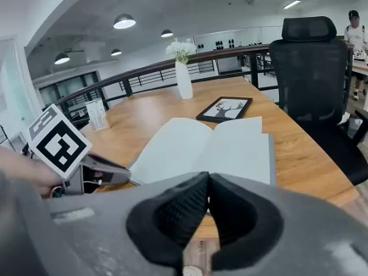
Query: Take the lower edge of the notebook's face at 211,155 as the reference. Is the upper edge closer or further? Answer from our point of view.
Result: Further
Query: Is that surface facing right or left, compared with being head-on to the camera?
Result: Left
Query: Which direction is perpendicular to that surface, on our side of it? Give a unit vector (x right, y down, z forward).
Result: x=-0.26, y=-0.79, z=-0.56
